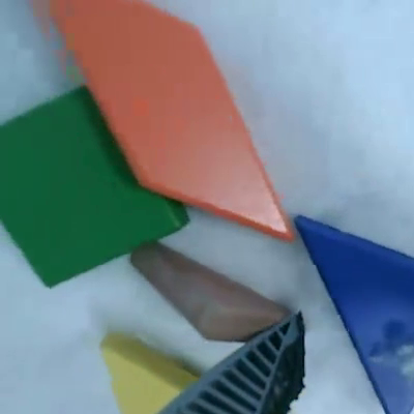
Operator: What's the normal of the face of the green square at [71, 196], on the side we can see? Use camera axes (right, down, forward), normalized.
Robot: (-0.21, 0.21, -0.96)
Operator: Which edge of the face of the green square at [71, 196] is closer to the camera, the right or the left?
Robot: Right.
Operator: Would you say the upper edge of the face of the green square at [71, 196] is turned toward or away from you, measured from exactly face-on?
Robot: Toward.
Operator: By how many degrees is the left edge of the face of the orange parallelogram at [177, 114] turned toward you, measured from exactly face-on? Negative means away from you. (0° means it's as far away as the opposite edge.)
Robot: 7
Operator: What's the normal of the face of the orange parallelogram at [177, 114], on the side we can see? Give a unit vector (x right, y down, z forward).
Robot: (0.16, 0.03, -0.99)
